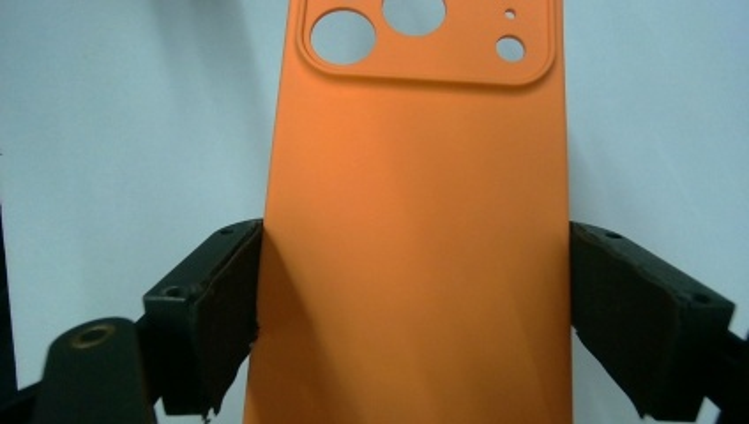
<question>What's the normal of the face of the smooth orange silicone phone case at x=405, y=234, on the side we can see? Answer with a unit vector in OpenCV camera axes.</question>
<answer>(-0.02, -0.16, -0.99)</answer>
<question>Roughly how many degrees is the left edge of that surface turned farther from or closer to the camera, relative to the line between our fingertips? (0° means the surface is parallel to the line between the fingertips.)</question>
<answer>2° farther</answer>
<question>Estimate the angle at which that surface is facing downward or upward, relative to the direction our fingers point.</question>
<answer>27° up</answer>
